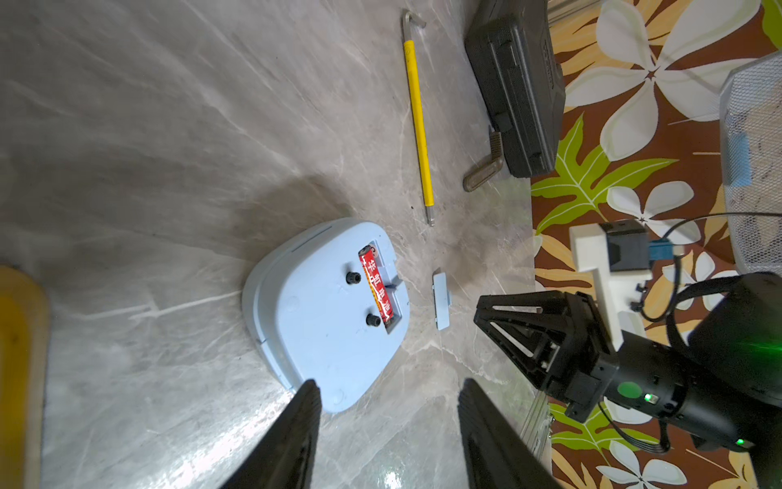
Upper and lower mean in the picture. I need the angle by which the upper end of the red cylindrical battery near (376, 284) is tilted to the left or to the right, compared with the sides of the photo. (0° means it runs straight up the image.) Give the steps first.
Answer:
Ends: upper (363, 247); lower (390, 323)
Result: Left by 19 deg
